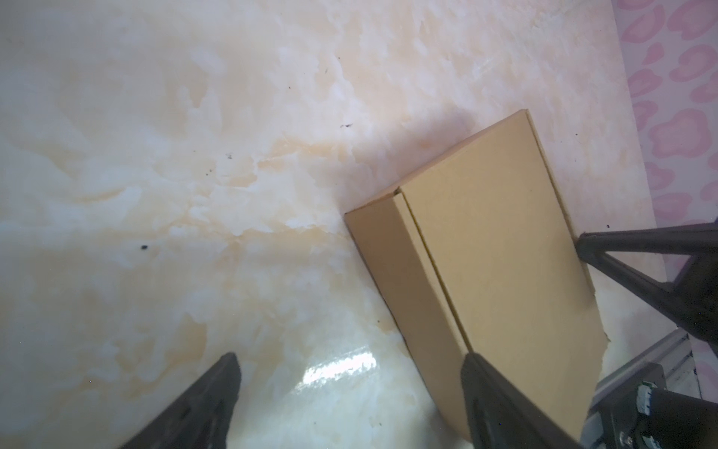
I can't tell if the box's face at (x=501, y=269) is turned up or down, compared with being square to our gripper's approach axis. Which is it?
Up.
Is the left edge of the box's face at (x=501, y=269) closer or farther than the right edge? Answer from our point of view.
Closer.
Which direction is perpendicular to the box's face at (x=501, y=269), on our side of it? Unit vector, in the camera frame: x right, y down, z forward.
[0.51, -0.13, -0.85]
